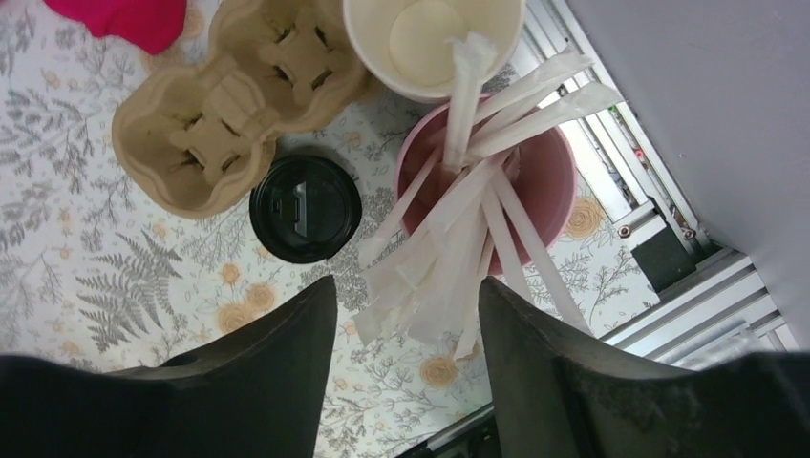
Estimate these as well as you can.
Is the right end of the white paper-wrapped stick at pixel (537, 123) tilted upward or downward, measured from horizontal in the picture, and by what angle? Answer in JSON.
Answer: {"direction": "up", "degrees": 25}
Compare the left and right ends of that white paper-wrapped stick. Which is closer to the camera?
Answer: Right.
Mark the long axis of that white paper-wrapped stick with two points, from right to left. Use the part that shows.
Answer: (616, 85) and (467, 156)
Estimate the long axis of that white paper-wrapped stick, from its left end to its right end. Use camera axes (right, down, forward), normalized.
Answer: (0.37, -0.08, -0.93)
